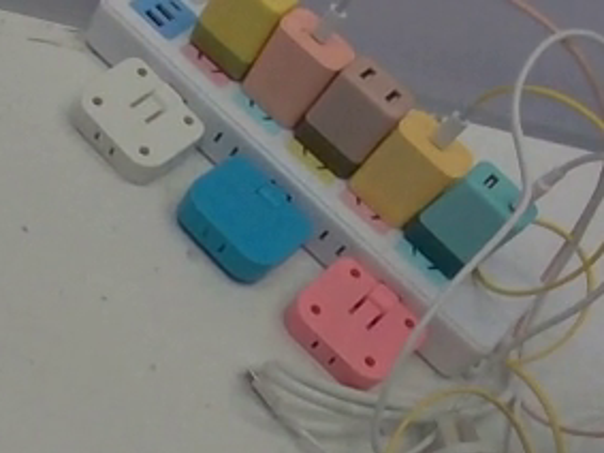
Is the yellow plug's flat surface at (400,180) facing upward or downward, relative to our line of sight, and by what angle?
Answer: 21 deg down.
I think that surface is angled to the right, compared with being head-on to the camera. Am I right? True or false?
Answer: False.
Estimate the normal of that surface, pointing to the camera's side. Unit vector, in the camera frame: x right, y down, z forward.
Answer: x=-0.42, y=0.36, z=-0.83
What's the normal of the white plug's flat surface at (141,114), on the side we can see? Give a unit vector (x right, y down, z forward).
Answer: x=0.43, y=-0.55, z=-0.72
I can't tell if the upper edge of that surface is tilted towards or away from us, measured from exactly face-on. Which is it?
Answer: Away.
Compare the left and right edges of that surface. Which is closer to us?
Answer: Left.
